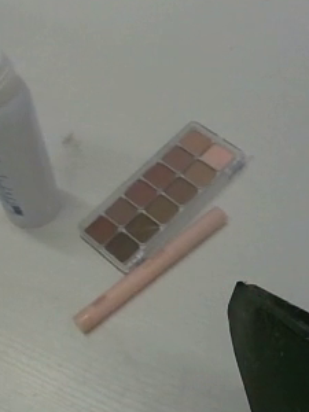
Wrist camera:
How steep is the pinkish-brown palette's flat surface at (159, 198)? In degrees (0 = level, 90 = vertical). 1°
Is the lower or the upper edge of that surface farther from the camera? the upper edge
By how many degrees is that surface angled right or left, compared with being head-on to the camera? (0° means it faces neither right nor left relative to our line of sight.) 1° right
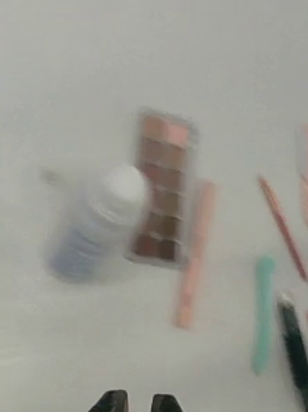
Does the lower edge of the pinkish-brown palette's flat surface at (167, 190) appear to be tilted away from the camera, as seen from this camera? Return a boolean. false
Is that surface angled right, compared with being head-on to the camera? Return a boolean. true
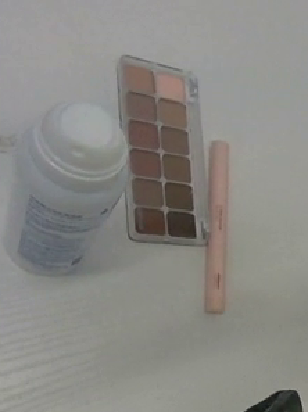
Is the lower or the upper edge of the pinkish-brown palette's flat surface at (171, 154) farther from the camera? the upper edge
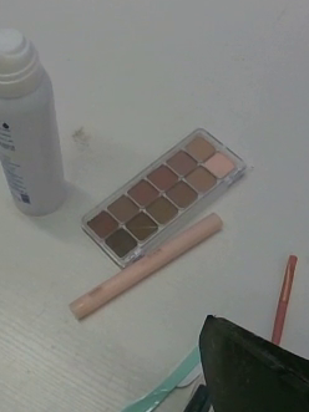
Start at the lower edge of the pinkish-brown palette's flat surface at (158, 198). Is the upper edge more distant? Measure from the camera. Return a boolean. true
